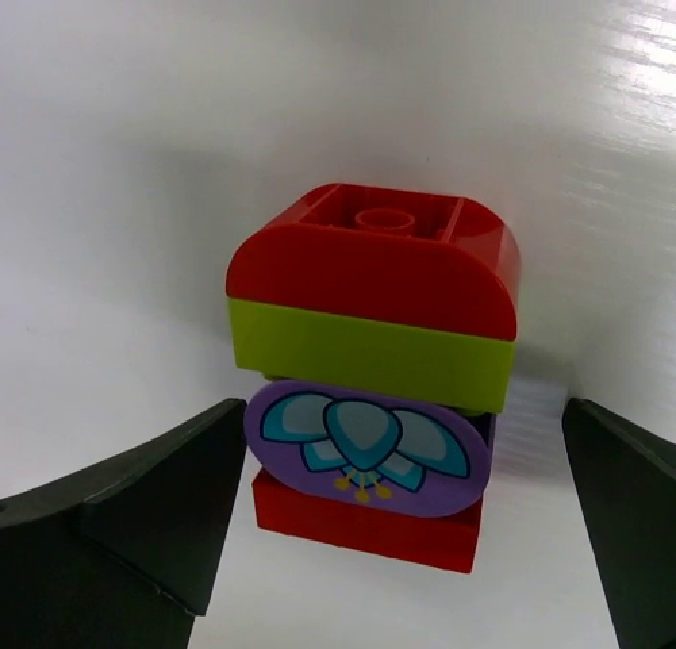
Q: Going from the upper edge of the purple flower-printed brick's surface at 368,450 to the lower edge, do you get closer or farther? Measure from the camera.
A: farther
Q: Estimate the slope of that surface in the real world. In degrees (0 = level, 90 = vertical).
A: 1°
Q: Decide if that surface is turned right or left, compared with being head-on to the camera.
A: left
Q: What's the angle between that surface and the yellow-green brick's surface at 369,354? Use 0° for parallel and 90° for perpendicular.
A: 1°
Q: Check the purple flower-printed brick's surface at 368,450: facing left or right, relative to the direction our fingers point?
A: left
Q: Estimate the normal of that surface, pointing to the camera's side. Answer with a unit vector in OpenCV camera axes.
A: x=-0.29, y=0.47, z=-0.83
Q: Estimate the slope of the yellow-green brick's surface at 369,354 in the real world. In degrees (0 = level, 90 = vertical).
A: 1°
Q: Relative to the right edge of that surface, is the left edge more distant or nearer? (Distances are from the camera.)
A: more distant
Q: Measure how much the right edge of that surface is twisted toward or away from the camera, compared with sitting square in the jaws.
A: toward by 10°
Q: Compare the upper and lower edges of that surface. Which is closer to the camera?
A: upper
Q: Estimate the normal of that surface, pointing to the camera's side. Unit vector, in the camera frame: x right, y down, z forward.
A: x=-0.29, y=0.48, z=-0.83
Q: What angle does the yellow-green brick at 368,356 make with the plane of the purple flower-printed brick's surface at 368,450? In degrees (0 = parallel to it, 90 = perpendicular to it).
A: 0°
